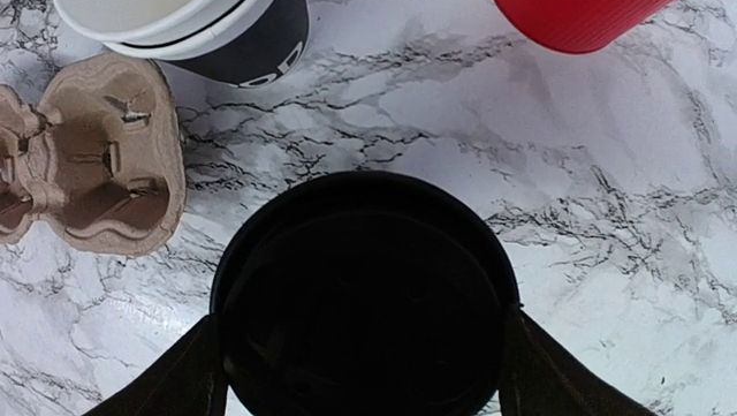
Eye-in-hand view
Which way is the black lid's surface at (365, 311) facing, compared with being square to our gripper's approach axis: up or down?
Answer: up
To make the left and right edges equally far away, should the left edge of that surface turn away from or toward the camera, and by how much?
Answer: turn it 2° toward the camera
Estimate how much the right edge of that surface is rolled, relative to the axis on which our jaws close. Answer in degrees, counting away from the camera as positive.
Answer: -3
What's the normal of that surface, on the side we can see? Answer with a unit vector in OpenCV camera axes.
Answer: [-0.03, 0.06, -1.00]
